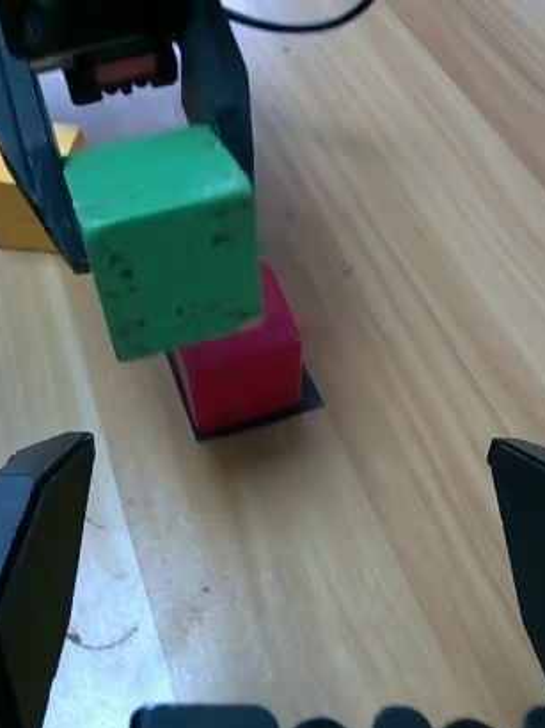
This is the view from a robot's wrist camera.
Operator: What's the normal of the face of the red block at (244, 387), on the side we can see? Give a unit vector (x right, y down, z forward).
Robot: (0.31, 0.76, -0.58)
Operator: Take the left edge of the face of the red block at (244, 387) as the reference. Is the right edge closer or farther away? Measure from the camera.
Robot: farther away
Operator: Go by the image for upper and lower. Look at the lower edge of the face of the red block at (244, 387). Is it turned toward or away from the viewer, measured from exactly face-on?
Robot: away
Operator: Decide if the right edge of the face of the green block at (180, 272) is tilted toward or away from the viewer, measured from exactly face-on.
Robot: away
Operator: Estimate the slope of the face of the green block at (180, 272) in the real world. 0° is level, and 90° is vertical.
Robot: 74°
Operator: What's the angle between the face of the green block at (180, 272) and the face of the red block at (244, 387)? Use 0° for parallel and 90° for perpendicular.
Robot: 14°
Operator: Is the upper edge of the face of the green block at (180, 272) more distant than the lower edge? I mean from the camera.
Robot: no
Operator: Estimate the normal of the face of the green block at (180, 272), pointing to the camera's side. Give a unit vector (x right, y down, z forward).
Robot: (0.33, 0.57, -0.75)
